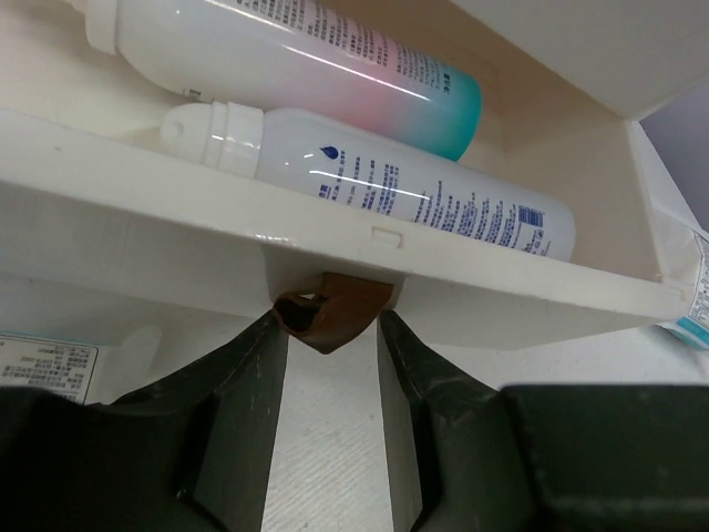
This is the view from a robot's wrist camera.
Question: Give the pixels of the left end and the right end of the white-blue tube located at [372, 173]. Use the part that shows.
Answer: [164, 113] and [578, 235]

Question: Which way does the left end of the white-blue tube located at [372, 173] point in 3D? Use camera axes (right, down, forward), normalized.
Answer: [-0.93, -0.21, -0.32]

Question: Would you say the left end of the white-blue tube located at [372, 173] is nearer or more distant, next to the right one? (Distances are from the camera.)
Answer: Nearer.

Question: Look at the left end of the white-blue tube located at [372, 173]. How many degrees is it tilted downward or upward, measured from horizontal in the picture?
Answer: Up by 16 degrees.

